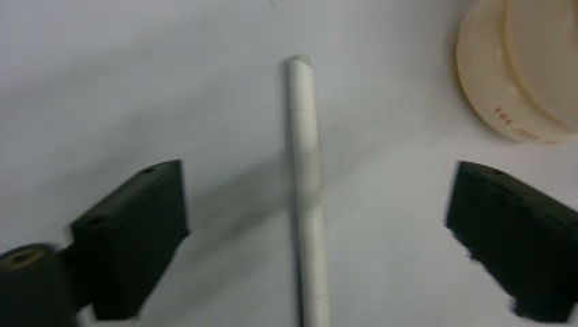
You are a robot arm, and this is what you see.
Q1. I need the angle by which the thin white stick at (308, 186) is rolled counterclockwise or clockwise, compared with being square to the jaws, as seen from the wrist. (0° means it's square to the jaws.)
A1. CCW by 4°

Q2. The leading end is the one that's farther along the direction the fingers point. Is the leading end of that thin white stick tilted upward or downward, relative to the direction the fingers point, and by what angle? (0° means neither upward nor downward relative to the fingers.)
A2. up by 72°

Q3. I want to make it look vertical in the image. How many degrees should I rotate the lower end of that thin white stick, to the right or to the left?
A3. turn it left by 4°

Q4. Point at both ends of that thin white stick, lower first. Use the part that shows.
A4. (318, 326) and (299, 56)

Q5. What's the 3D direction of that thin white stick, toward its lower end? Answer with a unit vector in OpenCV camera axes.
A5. [0.07, 1.00, -0.01]

